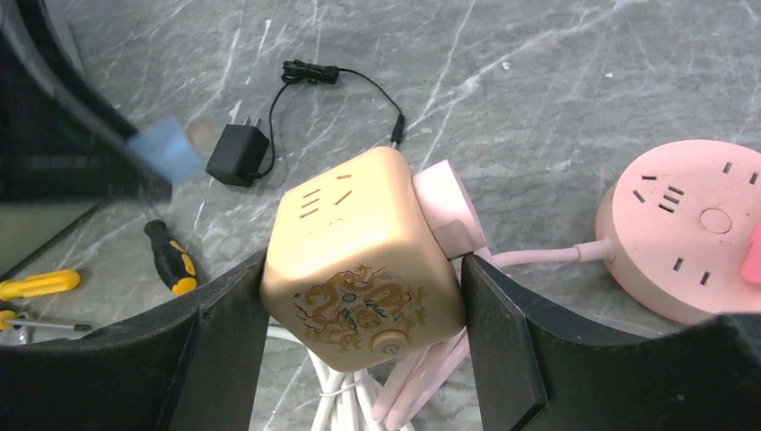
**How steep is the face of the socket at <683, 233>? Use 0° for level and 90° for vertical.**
3°.

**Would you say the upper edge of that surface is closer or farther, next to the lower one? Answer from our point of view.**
Farther.

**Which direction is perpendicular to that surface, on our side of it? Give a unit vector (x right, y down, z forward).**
x=-0.33, y=-0.41, z=-0.85

